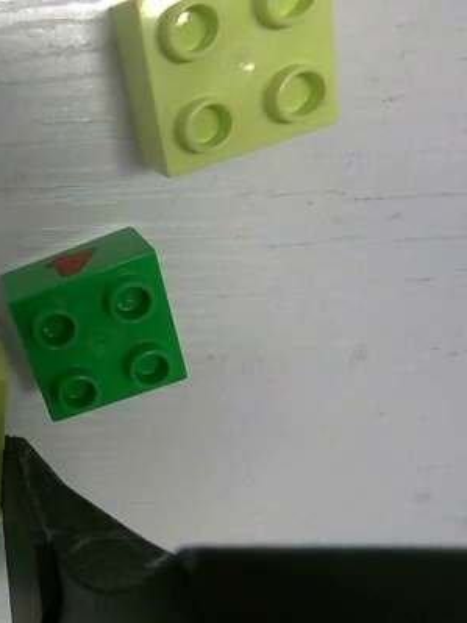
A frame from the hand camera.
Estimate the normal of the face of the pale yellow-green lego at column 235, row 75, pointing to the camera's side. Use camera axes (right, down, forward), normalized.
[0.35, 0.38, -0.86]
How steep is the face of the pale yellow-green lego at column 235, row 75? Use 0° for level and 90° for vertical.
1°.
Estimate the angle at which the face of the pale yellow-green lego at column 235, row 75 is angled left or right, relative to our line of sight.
Right by 21°.
